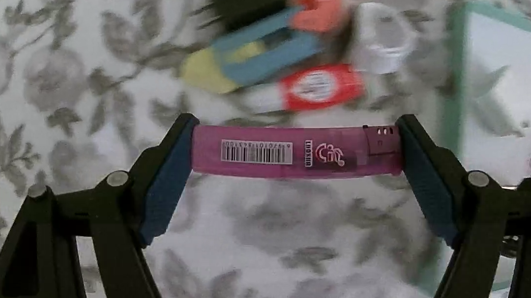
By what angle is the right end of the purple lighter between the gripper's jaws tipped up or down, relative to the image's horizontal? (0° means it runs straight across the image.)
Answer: 2 degrees up
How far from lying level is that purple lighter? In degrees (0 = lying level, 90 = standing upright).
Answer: 5 degrees
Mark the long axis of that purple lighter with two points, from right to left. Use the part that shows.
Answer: <402, 146> and <189, 152>
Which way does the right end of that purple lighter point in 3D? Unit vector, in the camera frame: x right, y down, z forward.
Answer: x=0.99, y=-0.01, z=-0.10
